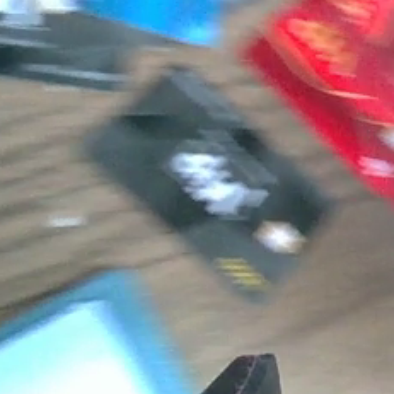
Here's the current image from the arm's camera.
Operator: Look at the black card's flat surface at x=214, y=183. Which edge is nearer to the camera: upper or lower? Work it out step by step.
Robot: Normal (right, down, forward): (0.22, -0.24, -0.95)
Result: The lower edge
